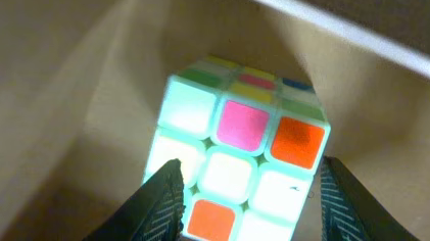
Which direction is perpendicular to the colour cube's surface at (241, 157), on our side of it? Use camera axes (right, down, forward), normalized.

[-0.13, 0.29, -0.95]

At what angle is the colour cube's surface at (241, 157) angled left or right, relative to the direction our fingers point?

3° left

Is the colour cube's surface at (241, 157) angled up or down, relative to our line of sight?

down

